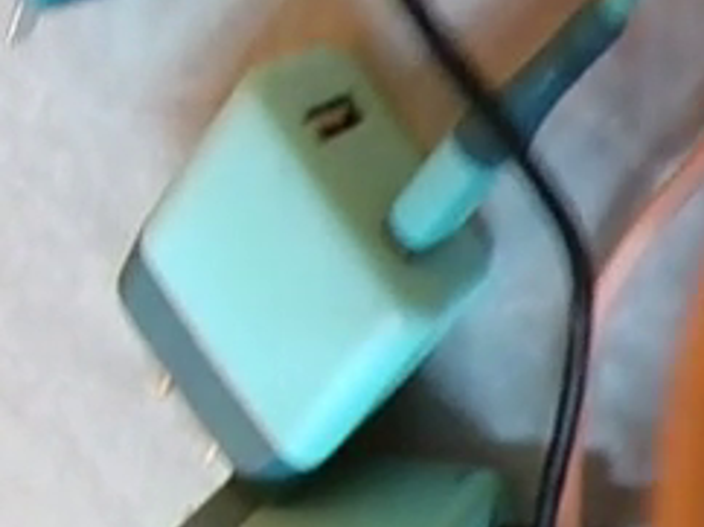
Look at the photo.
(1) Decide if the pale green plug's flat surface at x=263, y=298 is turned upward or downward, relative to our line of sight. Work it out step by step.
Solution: Normal (right, down, forward): x=-0.52, y=0.28, z=-0.81
Result: downward
